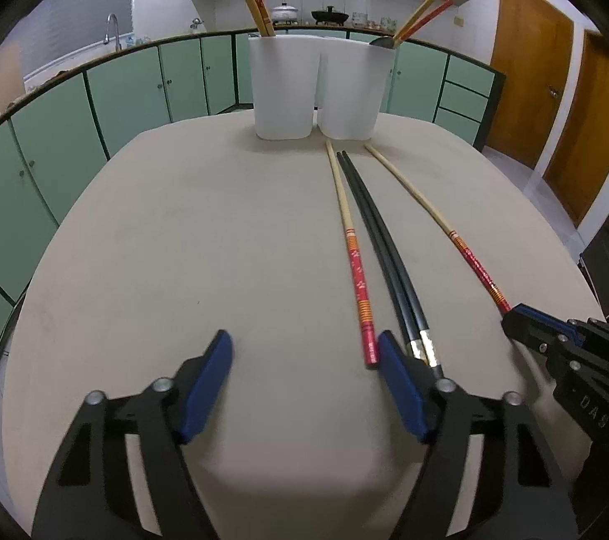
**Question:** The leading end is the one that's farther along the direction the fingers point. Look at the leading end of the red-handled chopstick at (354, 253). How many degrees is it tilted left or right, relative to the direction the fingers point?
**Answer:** left by 2 deg

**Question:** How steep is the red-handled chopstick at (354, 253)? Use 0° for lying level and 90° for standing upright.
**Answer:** 0 deg

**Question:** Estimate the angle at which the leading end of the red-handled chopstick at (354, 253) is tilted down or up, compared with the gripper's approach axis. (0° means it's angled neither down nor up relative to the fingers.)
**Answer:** up by 37 deg

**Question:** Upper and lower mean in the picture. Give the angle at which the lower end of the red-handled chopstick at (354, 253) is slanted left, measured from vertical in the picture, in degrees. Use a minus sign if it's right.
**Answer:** -11

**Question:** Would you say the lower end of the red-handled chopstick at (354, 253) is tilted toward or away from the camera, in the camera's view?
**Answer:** toward the camera

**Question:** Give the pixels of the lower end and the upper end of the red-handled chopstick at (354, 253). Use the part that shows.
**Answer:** (373, 368) and (327, 140)

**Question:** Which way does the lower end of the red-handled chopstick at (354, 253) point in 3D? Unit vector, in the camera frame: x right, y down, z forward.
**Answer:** [0.02, 0.78, -0.62]

